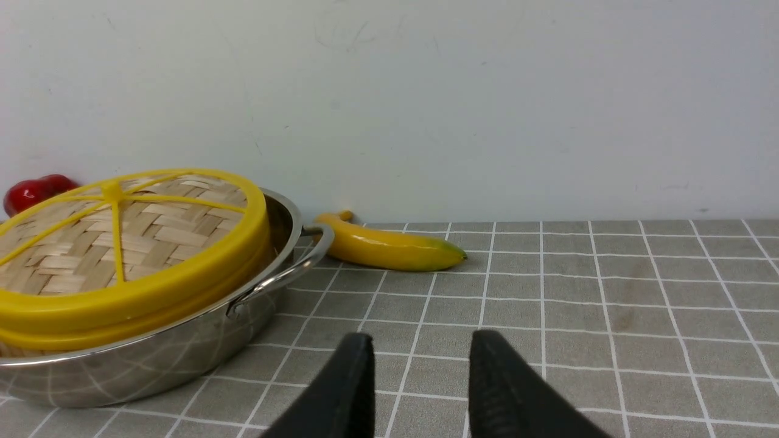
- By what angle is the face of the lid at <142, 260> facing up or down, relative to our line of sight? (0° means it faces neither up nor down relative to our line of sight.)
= up by 50 deg
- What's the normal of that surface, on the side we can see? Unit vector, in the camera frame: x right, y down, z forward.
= (0.03, -0.79, -0.61)
